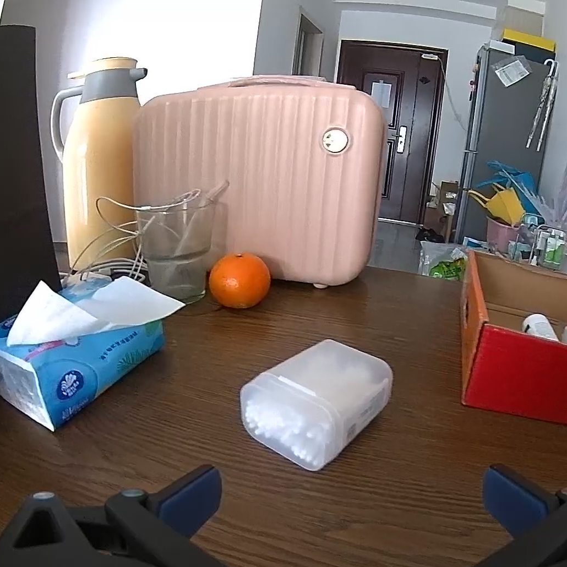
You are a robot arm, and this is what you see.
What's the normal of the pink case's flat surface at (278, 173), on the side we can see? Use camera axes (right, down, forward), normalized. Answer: x=-0.25, y=0.35, z=-0.90
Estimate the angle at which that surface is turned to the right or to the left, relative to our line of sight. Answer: 16 deg to the left
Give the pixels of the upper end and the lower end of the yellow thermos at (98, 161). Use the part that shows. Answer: (121, 56) and (87, 269)
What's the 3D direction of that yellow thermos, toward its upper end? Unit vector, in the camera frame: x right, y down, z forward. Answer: x=0.13, y=-0.98, z=-0.17
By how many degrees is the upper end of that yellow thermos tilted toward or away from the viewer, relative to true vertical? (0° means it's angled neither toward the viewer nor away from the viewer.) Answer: 7 deg away from the viewer
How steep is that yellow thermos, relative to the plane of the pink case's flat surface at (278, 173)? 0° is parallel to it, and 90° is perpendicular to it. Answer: 13 deg
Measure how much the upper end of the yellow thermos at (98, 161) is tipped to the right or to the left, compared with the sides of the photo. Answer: 9 deg to the right
